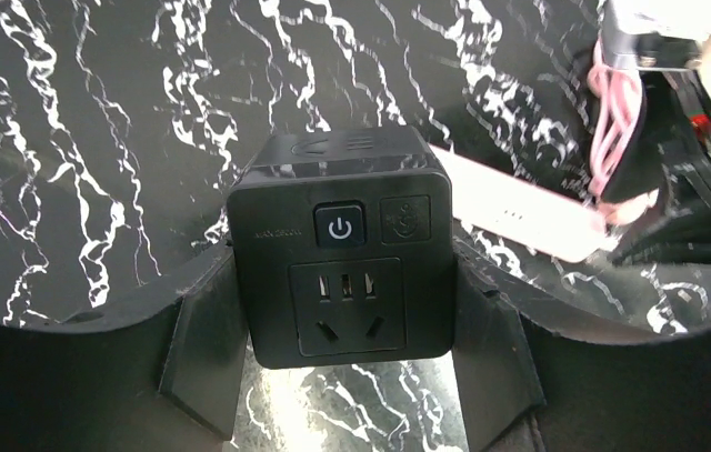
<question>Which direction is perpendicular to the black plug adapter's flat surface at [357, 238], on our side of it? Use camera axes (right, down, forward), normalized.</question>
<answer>[0.00, 0.36, -0.93]</answer>
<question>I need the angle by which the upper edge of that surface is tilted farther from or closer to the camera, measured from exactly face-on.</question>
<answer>23° closer to the camera</answer>
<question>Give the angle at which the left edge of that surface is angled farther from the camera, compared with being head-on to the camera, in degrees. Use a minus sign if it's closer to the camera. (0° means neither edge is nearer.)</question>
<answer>0</answer>
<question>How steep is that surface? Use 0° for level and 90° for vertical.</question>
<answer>30°</answer>
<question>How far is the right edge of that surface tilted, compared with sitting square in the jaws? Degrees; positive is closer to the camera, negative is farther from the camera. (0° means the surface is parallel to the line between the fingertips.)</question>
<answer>0</answer>
